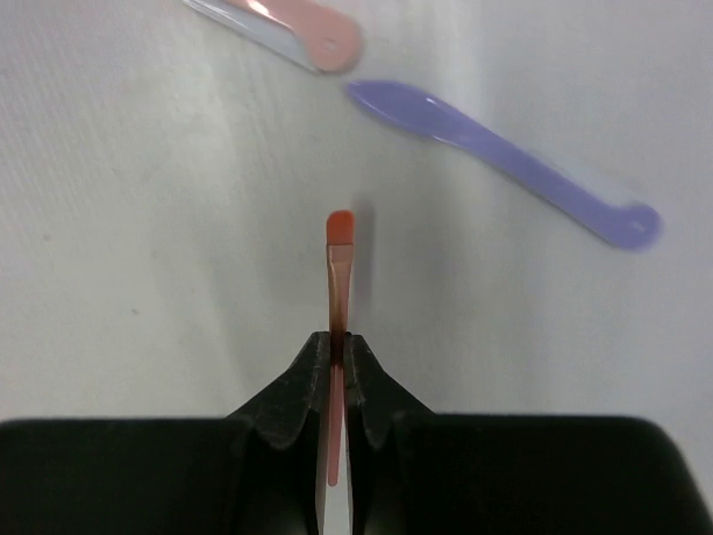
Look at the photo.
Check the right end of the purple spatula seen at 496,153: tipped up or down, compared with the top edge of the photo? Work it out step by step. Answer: Ends: right 653,242; left 353,75
Result: down
